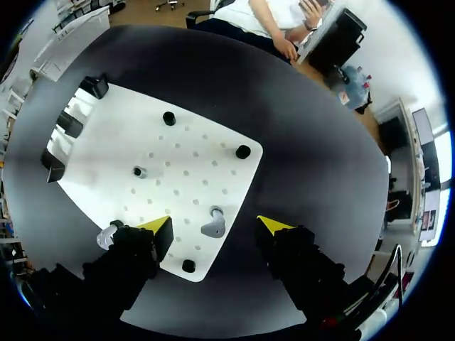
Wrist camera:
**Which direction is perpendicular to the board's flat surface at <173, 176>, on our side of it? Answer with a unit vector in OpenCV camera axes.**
x=0.17, y=-0.15, z=-0.97

